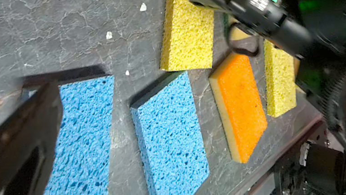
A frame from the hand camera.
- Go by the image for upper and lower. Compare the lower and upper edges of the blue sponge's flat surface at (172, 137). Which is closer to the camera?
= the upper edge
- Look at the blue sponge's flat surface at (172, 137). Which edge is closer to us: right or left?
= the left edge
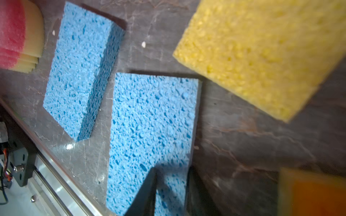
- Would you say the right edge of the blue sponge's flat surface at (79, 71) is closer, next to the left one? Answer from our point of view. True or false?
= true
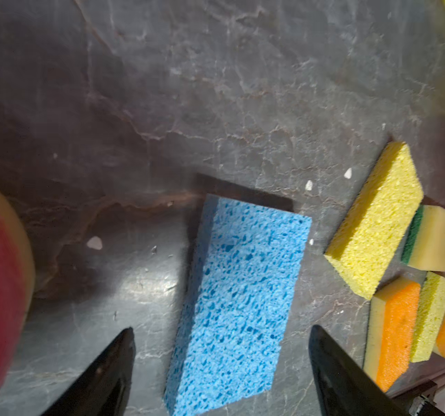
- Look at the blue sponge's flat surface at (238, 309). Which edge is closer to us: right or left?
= the left edge
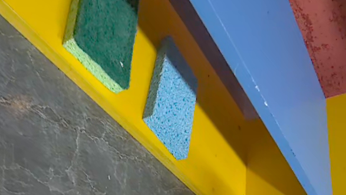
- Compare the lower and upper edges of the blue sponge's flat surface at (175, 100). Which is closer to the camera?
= the lower edge
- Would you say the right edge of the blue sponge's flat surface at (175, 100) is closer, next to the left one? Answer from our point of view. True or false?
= false
